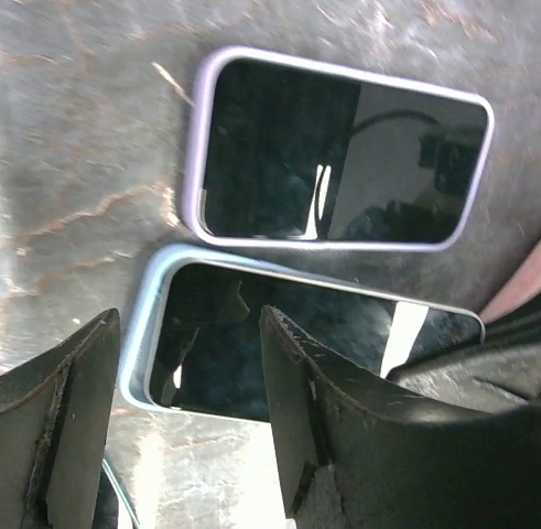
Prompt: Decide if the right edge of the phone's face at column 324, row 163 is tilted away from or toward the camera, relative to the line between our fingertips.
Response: away from the camera

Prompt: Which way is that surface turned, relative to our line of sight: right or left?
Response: right

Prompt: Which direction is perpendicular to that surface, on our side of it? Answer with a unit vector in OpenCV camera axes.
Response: [0.48, 0.29, -0.83]

